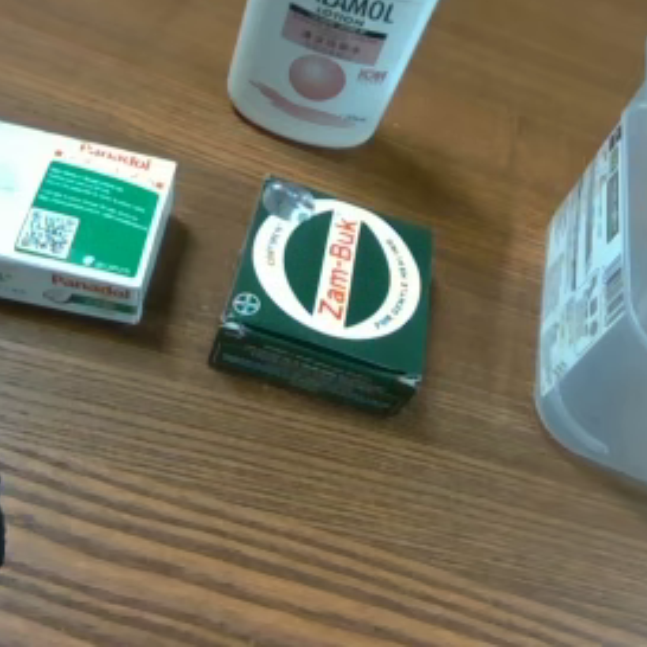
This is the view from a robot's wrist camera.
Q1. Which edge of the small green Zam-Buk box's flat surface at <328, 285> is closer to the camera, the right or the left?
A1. Left.

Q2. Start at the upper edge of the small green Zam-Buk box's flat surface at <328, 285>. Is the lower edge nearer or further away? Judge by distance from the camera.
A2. Nearer.

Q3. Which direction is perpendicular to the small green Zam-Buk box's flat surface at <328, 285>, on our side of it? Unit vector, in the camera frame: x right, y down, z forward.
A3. [0.28, -0.53, -0.80]

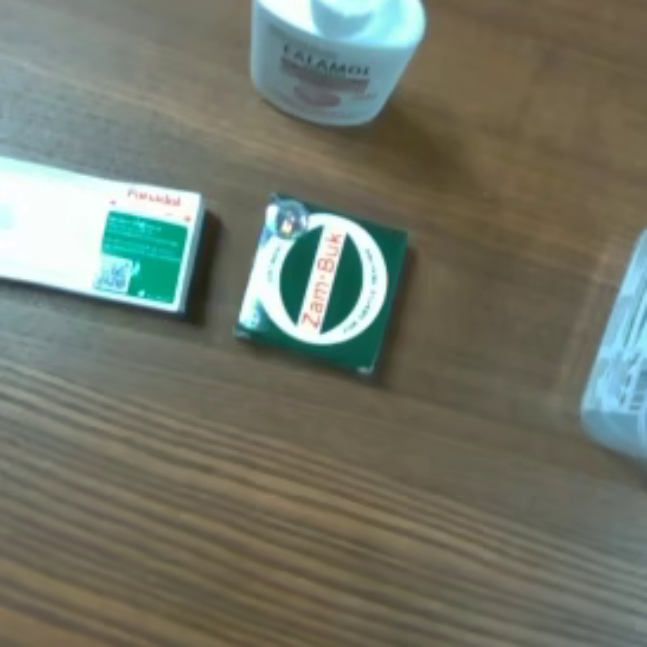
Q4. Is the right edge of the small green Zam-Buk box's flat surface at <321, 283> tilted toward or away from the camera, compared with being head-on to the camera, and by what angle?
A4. Away by 7 degrees.

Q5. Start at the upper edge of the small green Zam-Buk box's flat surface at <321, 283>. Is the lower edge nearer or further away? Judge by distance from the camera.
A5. Nearer.

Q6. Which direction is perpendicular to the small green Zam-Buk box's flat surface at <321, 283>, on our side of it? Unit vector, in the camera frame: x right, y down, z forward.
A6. [0.13, -0.12, -0.98]

